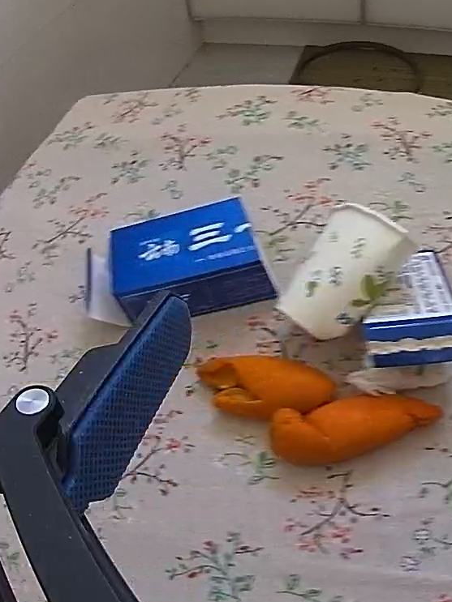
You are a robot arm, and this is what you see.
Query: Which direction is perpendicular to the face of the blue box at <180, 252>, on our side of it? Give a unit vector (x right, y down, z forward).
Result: [-0.22, -0.46, -0.86]
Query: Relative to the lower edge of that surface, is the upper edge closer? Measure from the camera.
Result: No
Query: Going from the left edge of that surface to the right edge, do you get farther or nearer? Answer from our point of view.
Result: Nearer
